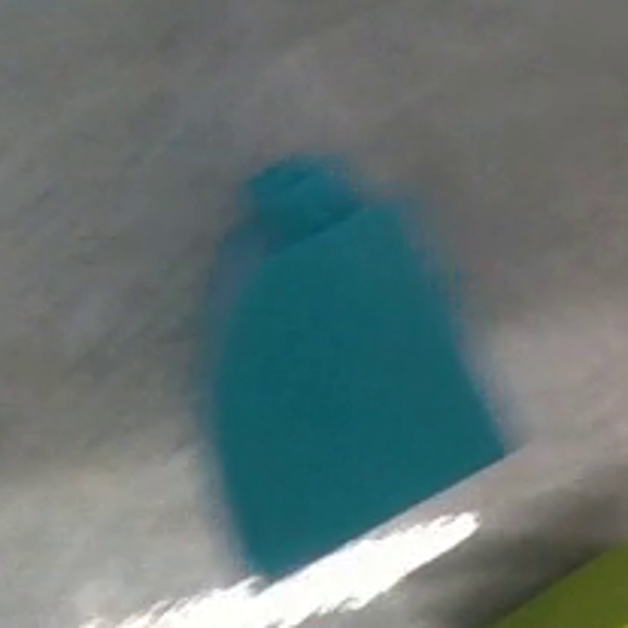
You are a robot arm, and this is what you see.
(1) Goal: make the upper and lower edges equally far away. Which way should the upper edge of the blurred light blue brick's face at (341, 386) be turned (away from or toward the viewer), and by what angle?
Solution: Turn it 12° away from the viewer.
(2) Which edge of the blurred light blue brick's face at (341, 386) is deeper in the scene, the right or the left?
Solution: The right edge.
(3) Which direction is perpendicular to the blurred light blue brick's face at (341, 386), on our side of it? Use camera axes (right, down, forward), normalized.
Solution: x=0.15, y=0.15, z=-0.98
